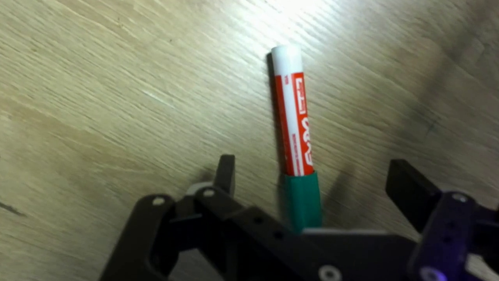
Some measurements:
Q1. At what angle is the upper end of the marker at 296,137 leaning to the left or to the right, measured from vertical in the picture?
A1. 7 degrees left.

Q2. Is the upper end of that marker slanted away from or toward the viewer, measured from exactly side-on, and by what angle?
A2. 9 degrees toward.

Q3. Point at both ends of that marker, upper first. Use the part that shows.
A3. 284,44 and 307,231

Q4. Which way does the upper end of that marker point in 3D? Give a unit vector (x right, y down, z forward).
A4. (-0.14, -0.98, -0.13)

